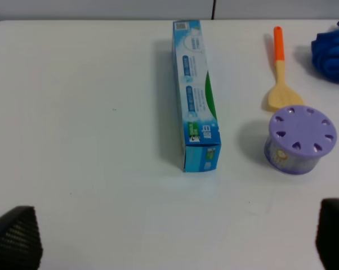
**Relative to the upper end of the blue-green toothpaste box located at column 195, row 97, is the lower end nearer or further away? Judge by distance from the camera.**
Nearer

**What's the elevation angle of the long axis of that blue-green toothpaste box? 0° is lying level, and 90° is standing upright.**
1 degree

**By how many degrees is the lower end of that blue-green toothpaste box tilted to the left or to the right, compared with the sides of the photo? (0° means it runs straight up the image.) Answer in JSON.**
{"direction": "right", "degrees": 8}

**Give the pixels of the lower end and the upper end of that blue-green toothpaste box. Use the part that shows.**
column 205, row 171 and column 184, row 20

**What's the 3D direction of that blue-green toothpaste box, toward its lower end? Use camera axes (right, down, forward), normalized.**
x=0.06, y=0.81, z=-0.59

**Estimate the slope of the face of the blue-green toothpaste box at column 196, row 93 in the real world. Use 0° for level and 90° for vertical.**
1 degree

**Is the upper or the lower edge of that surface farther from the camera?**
The upper edge

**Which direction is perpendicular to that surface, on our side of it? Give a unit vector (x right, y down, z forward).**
x=0.01, y=-0.60, z=-0.80

